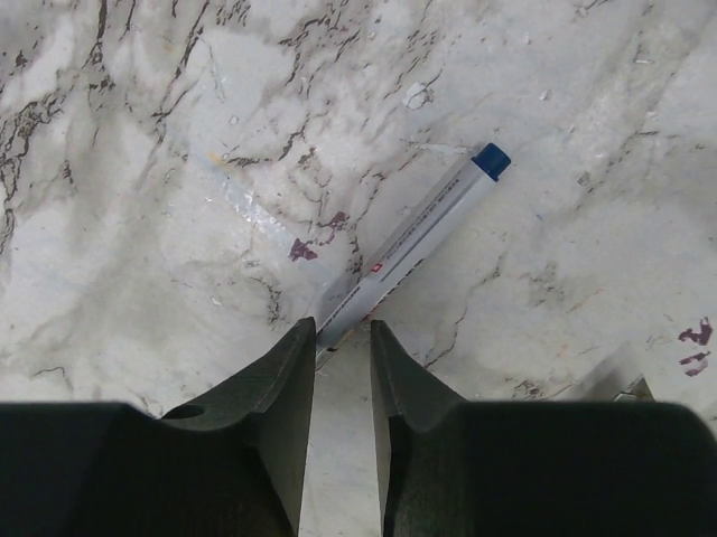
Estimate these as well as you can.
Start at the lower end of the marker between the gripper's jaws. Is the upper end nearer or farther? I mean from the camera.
nearer
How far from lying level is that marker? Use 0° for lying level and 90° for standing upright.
1 degree
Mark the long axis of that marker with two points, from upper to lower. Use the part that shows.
(x=498, y=148) and (x=313, y=354)
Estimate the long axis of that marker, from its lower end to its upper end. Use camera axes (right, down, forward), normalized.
(0.61, -0.71, -0.34)
